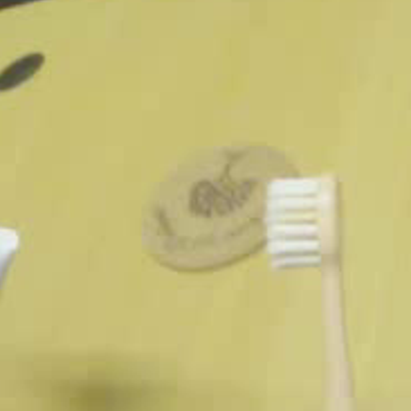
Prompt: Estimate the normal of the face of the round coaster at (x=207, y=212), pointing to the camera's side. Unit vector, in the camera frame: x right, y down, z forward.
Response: x=-0.40, y=-0.67, z=-0.62

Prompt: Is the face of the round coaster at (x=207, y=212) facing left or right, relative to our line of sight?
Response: left

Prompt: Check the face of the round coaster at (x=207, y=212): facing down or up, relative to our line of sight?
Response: up

